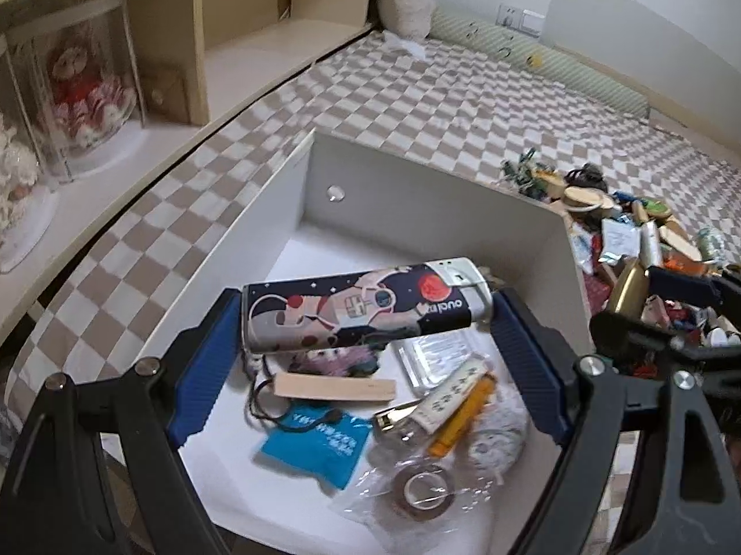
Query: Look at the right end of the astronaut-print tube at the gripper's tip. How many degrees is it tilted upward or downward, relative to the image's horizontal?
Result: Up by 8 deg
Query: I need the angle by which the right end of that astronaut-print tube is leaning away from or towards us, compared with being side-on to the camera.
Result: Away by 5 deg
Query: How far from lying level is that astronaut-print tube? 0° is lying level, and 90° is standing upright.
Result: 9 deg
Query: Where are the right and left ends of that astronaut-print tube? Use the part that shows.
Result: column 489, row 286 and column 241, row 321
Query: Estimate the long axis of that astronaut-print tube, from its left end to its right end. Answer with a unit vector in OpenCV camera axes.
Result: x=0.98, y=-0.13, z=0.11
